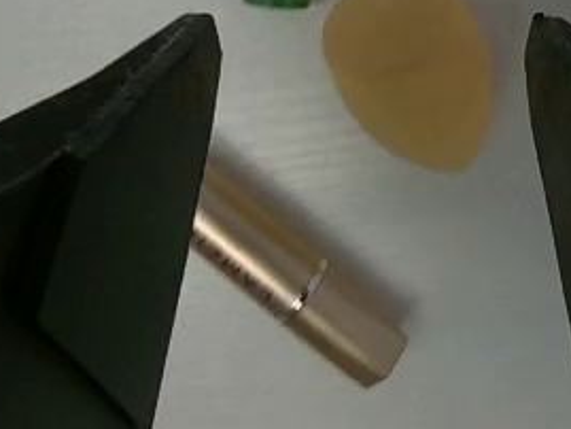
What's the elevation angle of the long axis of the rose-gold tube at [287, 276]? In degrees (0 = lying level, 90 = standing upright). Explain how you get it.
Ends: left [188, 187]; right [392, 369]
Axis, right to left (right, down, forward): x=-0.75, y=-0.65, z=-0.13
Up: x=-0.13, y=0.38, z=-0.92
Result: 1 degree
